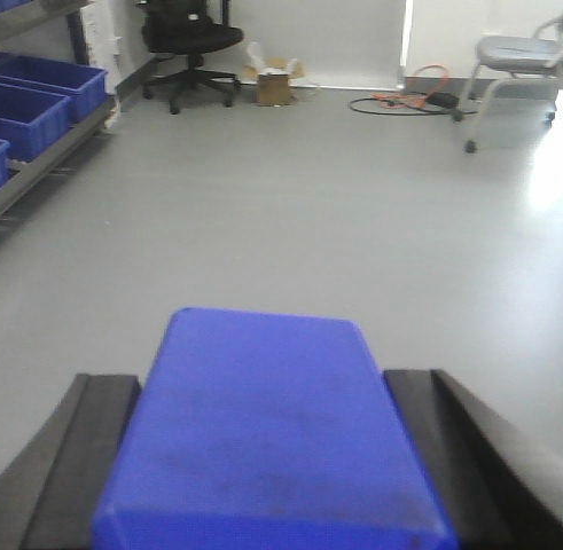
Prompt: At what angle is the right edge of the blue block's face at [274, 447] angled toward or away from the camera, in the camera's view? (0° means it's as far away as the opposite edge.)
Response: Away by 5°

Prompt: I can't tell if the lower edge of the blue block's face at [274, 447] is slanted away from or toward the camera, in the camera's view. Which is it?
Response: Toward

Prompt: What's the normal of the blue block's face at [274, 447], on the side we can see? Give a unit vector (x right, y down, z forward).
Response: x=0.06, y=-0.92, z=-0.40

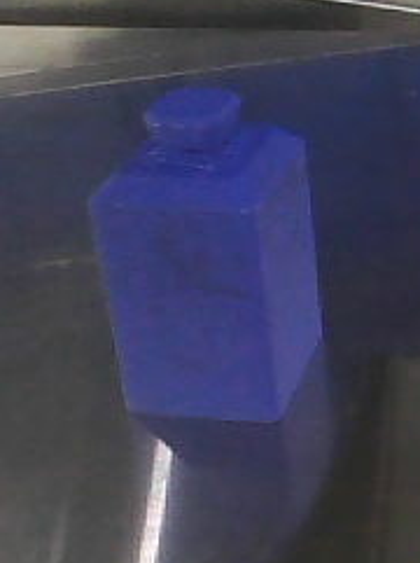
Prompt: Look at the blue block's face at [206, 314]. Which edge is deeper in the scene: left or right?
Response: Left

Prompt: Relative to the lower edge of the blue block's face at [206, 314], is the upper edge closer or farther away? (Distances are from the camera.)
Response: Closer

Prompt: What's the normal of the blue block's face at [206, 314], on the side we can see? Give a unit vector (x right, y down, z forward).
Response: x=-0.33, y=0.55, z=-0.77

